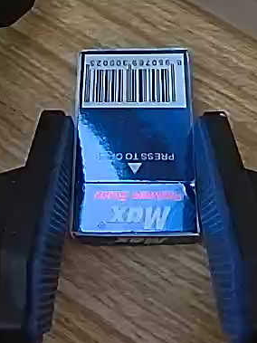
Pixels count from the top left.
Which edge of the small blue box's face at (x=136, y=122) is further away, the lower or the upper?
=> Upper
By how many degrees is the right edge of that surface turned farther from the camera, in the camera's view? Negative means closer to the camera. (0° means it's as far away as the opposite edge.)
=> -1
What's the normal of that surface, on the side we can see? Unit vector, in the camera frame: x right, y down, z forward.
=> x=-0.03, y=-0.30, z=-0.95
